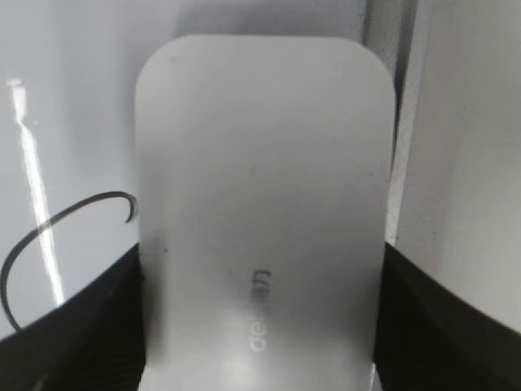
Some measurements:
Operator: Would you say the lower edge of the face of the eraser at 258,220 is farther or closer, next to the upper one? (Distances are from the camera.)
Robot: farther
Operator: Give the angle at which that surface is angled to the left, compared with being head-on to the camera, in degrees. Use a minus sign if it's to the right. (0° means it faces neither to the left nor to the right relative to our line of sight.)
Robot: 2
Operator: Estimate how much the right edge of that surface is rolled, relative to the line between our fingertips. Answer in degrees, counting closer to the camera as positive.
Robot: 4
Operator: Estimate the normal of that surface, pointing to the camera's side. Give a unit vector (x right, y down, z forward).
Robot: (-0.04, 0.16, -0.99)
